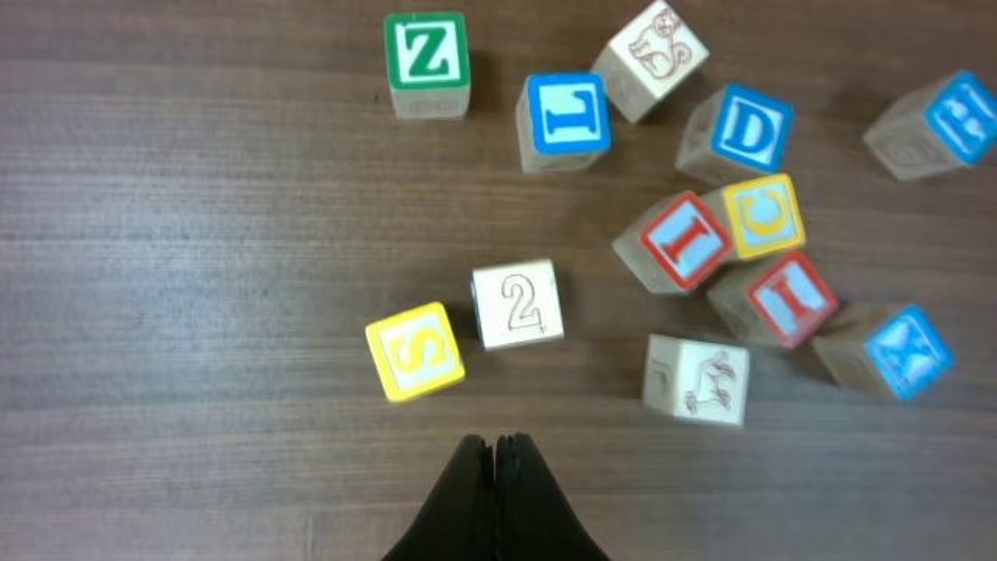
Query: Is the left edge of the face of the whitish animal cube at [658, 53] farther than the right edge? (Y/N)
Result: N
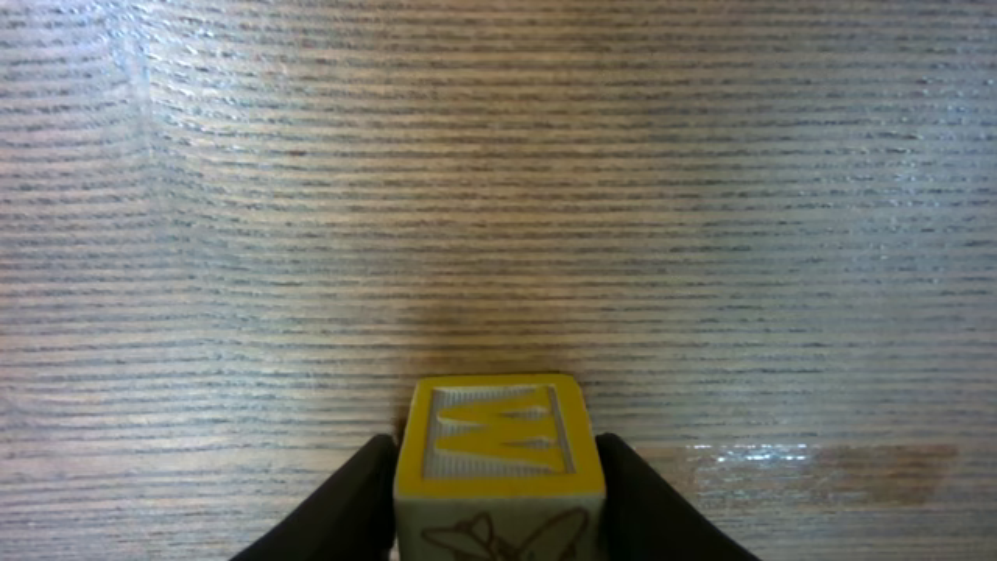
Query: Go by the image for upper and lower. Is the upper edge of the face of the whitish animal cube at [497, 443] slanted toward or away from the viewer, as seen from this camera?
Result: Away
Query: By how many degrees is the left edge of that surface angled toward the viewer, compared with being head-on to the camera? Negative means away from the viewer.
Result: 0
